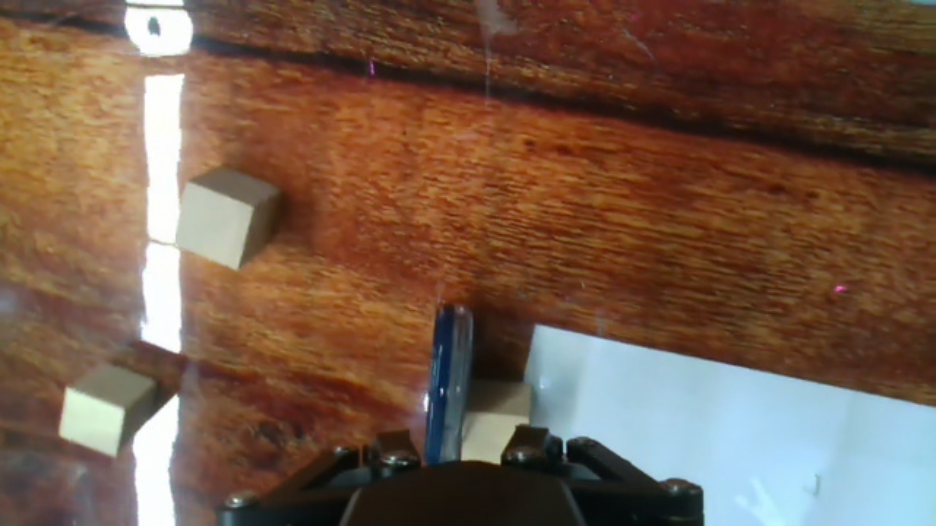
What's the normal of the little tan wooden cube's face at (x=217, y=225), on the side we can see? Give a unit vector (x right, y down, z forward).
[-0.12, 0.32, -0.94]
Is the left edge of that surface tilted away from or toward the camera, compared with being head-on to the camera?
away
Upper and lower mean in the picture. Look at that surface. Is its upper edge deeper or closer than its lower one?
closer
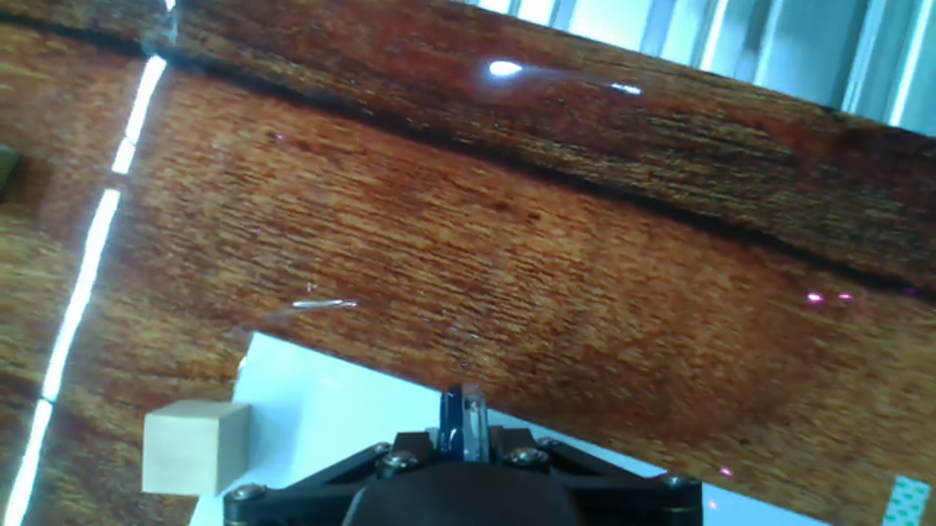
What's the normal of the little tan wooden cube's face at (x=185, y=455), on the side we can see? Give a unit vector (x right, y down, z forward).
[-0.04, 0.00, -1.00]
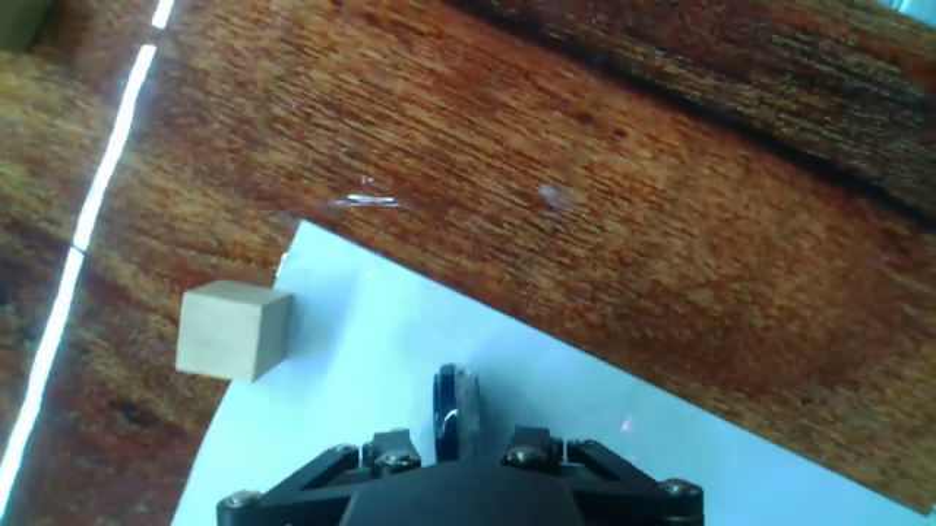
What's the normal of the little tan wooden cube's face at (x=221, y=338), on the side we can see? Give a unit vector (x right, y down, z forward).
[-0.11, 0.14, -0.98]
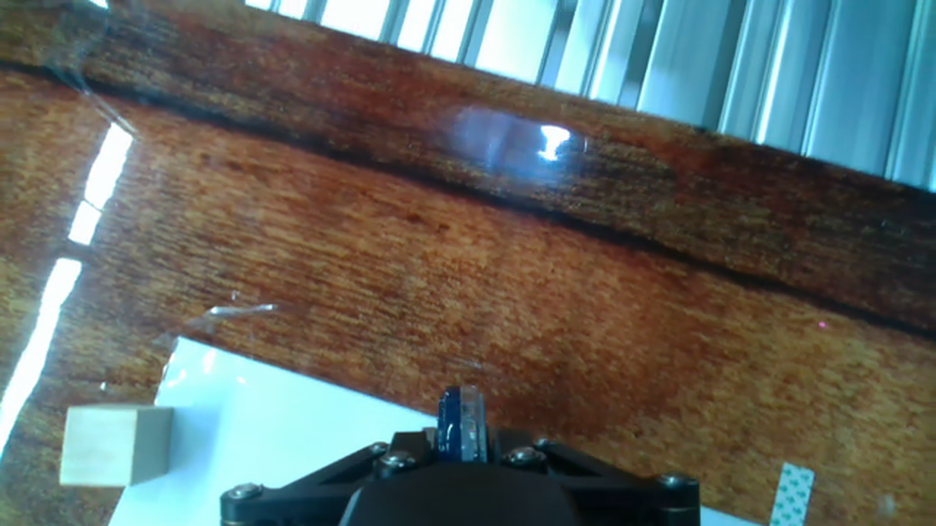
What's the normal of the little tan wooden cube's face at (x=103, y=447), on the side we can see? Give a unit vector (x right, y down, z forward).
[-0.03, -0.14, -0.99]
